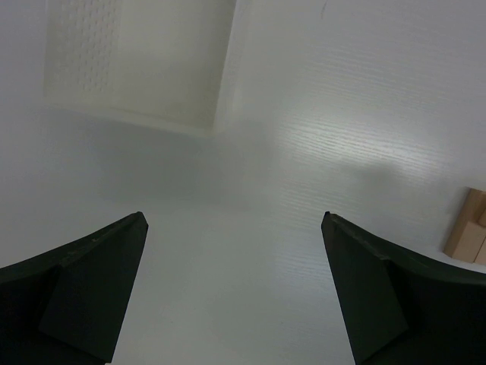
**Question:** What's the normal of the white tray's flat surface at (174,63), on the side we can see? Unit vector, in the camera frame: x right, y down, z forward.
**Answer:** x=-0.02, y=0.21, z=-0.98

